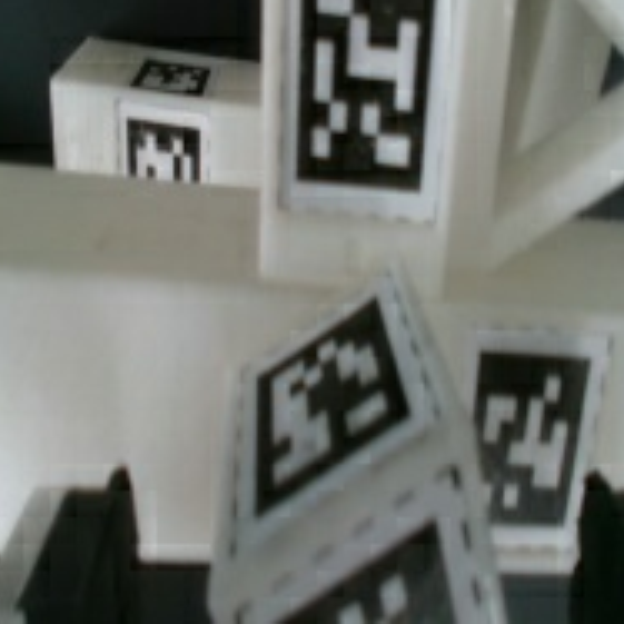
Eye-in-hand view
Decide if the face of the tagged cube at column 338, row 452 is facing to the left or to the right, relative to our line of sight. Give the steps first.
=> Normal (right, down, forward): (-0.35, -0.83, -0.44)
Result: Left.
